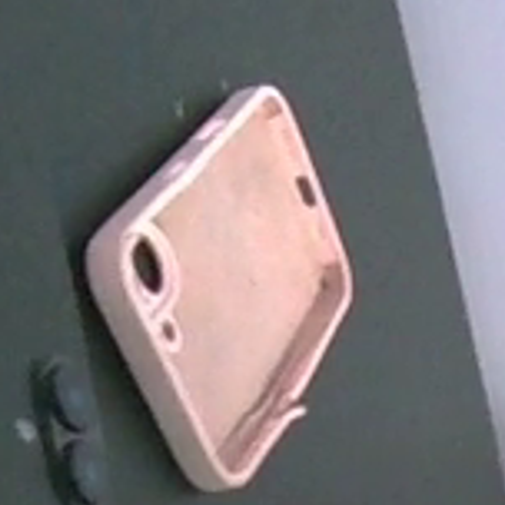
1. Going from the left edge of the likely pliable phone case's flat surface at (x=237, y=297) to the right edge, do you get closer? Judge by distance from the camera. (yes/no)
No.
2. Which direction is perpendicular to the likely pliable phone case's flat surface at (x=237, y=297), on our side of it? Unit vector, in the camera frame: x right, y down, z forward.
(0.88, -0.23, -0.41)
